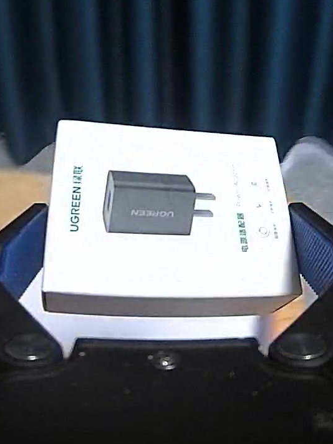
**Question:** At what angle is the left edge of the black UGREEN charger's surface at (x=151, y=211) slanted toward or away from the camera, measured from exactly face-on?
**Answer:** toward by 8°

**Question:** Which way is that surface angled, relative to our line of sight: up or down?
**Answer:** down

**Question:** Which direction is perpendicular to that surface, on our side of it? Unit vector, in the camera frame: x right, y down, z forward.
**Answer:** x=0.16, y=0.32, z=-0.93

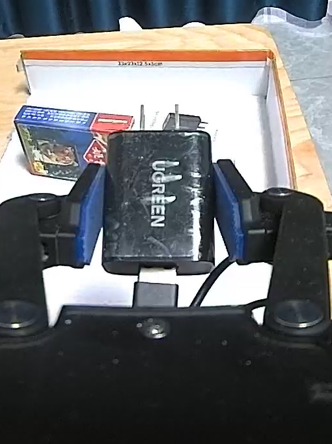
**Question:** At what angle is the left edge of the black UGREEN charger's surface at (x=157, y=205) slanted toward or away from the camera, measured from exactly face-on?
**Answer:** away by 4°

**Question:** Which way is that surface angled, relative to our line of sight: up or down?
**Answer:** up

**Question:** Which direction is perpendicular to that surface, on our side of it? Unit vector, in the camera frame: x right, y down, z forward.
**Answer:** x=-0.04, y=-0.38, z=-0.92

